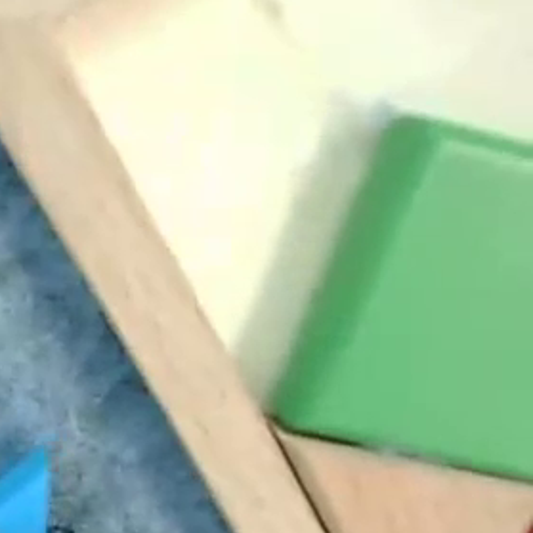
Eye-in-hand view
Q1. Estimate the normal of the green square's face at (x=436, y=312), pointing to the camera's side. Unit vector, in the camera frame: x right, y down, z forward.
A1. x=0.34, y=0.23, z=-0.91

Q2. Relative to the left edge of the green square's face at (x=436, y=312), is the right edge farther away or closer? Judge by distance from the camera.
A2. Farther away

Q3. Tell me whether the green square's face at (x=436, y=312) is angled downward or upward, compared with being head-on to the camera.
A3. Down

